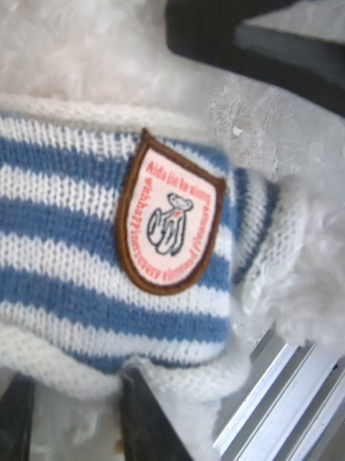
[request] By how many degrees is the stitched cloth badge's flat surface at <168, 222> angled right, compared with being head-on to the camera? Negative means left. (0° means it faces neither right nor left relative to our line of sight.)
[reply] 34
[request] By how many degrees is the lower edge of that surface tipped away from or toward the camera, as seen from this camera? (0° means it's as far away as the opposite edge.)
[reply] 1 degree away from the camera
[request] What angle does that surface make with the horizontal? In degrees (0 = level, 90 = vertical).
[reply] 4 degrees
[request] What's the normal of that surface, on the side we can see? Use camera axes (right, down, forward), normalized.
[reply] x=0.56, y=0.04, z=-0.83
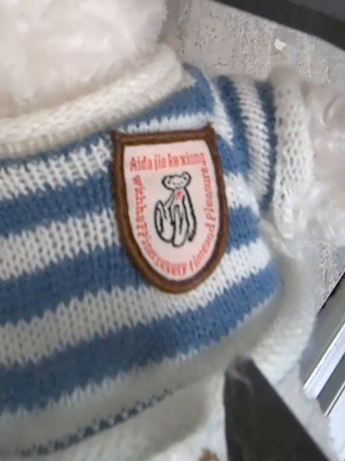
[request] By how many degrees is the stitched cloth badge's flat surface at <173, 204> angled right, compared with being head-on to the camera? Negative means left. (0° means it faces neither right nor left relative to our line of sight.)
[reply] 29
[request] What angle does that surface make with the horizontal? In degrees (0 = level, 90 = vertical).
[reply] 7 degrees
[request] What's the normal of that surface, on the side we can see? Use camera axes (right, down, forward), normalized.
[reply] x=0.47, y=-0.04, z=-0.88
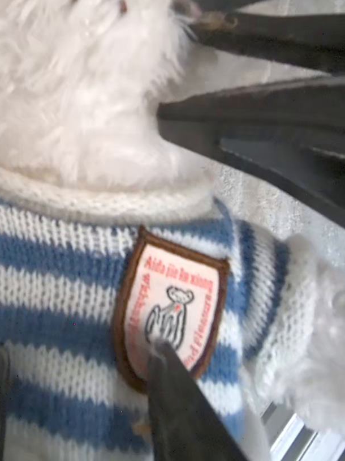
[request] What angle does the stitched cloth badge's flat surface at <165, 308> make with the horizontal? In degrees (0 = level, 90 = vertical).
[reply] 4 degrees
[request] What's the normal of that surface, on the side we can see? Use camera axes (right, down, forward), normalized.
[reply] x=0.46, y=0.04, z=-0.88
